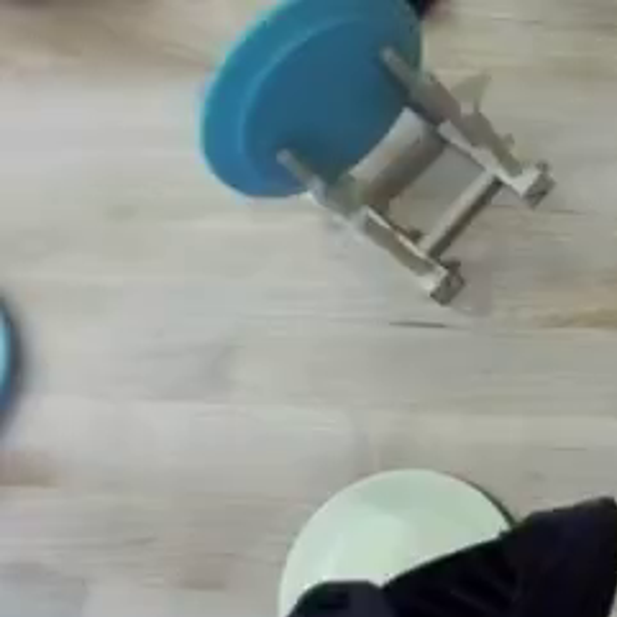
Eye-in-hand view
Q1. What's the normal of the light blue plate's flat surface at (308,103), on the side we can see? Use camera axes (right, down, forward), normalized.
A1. (0.63, 0.63, -0.46)

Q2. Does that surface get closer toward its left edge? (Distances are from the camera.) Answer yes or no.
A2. yes

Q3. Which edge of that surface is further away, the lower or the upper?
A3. the lower edge

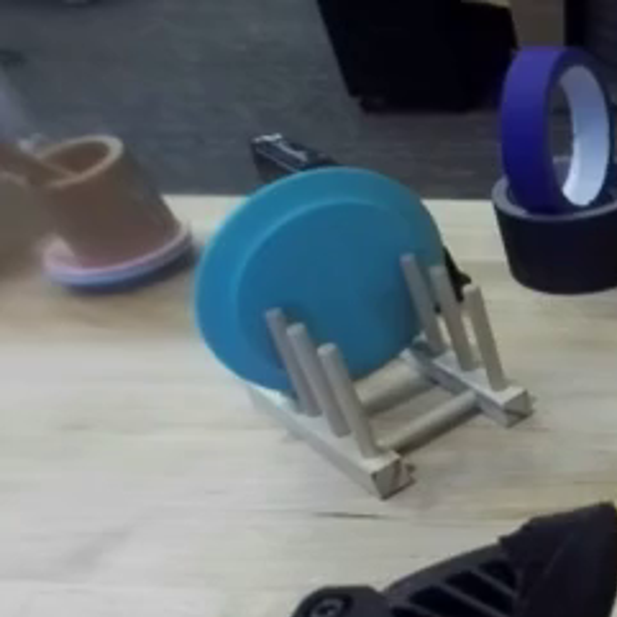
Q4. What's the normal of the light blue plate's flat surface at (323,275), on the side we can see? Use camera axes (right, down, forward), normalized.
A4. (0.43, 0.45, -0.78)

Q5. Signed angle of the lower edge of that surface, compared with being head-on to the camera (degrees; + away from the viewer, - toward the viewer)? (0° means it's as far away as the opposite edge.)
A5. 29

